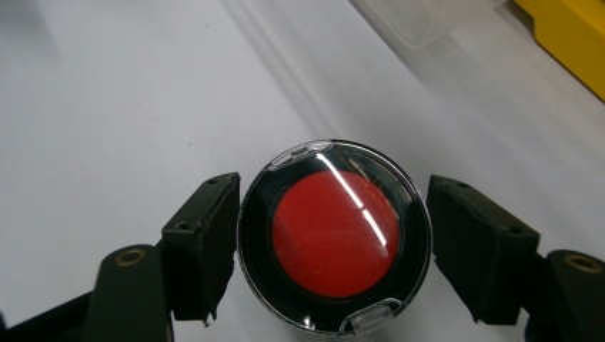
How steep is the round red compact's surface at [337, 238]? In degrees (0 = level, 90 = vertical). 2 degrees
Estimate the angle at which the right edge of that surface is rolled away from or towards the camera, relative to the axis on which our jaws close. 2 degrees towards
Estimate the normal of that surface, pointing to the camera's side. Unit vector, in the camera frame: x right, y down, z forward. (-0.02, -0.28, -0.96)
